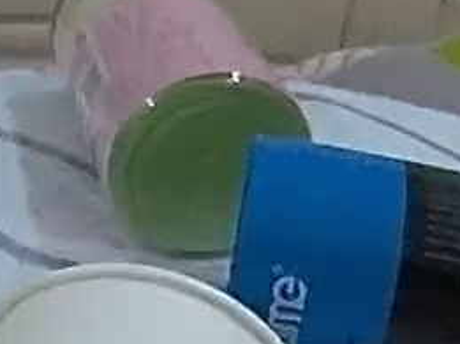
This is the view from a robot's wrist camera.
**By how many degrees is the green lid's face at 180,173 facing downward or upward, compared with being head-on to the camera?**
22° down

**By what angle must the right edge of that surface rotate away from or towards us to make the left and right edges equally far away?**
turn it 6° towards us

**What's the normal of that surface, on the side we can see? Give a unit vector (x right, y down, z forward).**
x=0.13, y=0.38, z=-0.92

